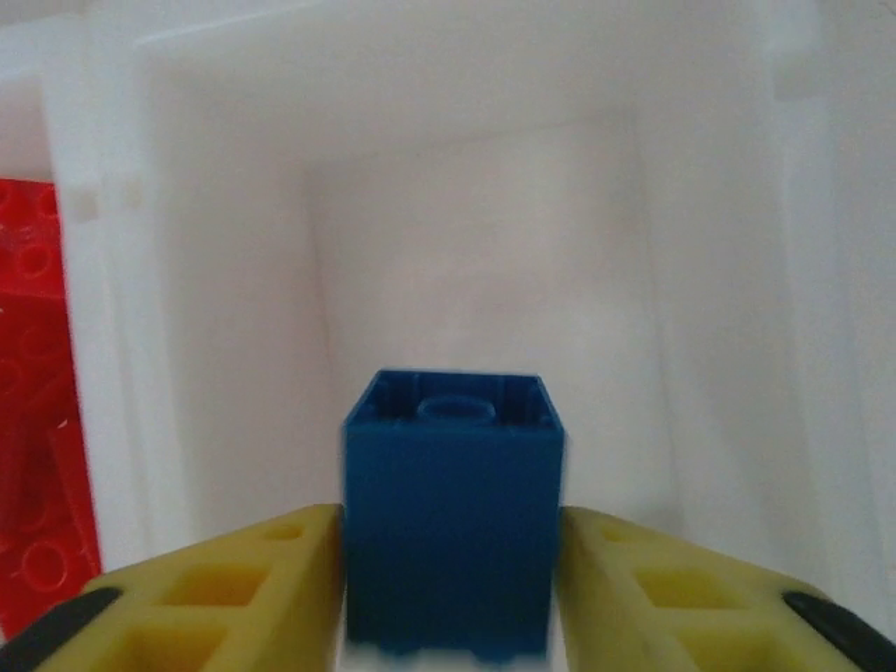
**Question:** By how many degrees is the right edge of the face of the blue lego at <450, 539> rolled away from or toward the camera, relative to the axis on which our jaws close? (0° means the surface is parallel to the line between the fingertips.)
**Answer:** 1 degree toward the camera

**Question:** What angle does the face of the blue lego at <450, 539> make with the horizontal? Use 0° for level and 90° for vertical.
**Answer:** 11 degrees

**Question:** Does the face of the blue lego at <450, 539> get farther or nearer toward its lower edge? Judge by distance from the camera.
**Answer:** farther

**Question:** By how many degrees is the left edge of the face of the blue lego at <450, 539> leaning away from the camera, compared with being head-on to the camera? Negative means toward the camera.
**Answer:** 2

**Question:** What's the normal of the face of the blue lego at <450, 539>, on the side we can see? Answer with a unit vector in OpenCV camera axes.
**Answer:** [-0.03, 0.19, -0.98]

